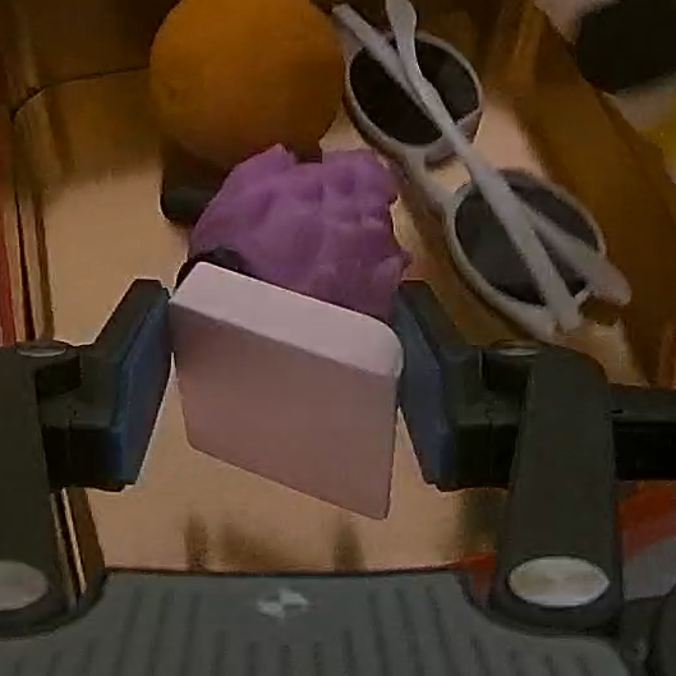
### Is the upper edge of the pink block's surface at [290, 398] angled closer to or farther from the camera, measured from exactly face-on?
closer

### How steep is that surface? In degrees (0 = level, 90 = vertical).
68°

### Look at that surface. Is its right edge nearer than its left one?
yep

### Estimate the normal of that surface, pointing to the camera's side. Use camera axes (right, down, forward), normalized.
[-0.31, 0.61, -0.73]

